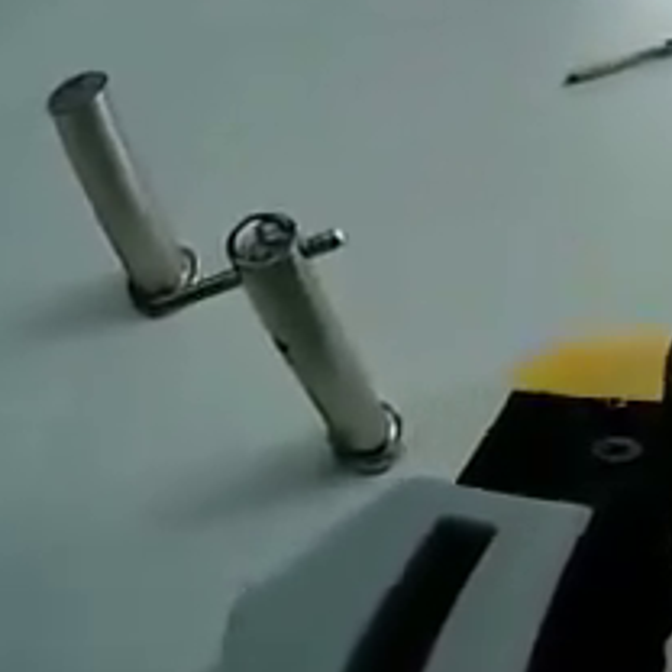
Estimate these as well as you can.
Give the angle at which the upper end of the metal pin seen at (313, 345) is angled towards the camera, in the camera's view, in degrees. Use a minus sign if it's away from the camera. 49
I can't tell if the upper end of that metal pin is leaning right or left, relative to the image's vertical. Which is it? left
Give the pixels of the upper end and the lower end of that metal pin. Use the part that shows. (251, 215) and (387, 467)
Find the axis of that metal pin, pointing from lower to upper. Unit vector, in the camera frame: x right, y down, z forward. x=-0.29, y=-0.62, z=-0.73
